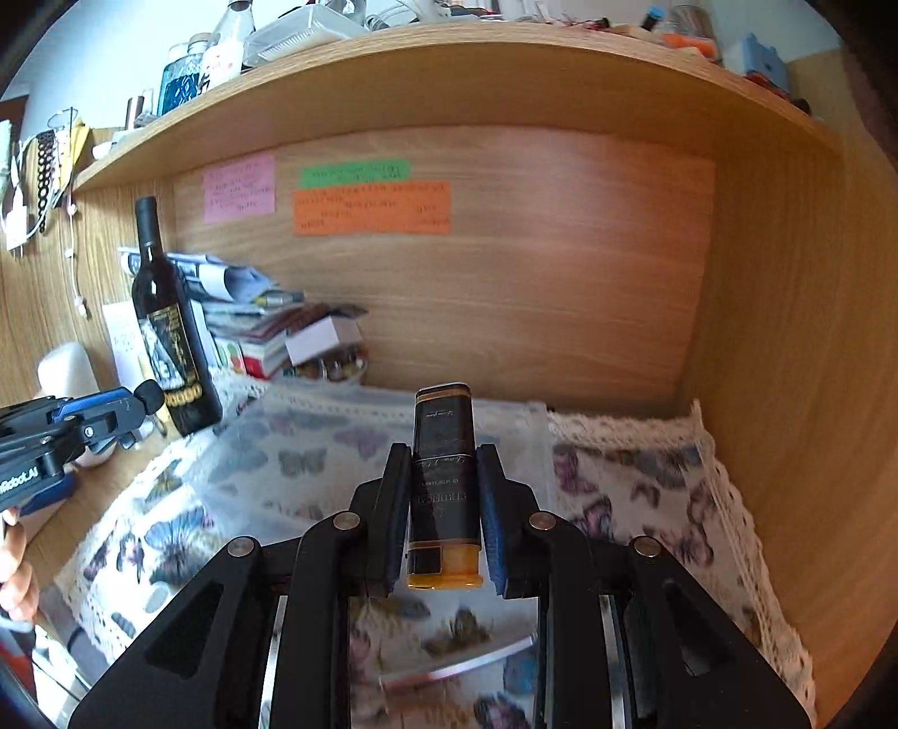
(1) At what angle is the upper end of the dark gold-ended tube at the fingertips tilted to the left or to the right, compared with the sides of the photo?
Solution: 0°
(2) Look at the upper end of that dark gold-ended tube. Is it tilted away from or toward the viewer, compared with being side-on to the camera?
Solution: away
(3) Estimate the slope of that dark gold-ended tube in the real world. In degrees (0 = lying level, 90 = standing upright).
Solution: 17°
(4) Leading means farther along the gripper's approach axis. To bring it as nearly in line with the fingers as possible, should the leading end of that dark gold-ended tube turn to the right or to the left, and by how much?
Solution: 0°
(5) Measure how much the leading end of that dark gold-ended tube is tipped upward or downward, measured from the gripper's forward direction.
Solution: 31° up
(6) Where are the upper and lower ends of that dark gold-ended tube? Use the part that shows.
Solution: (444, 383) and (446, 589)
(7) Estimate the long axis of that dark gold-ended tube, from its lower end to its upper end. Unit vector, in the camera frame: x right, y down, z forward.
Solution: (-0.02, -0.71, 0.71)
